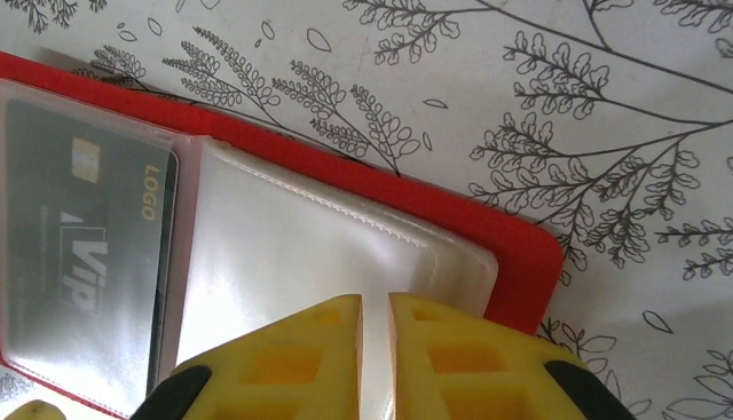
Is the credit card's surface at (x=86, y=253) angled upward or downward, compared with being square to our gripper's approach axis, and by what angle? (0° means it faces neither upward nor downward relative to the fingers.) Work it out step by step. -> Normal (right, down, forward): (-0.29, 0.35, -0.89)
Fingers: (0.00, -0.55, 0.84)
Result: 12 deg upward
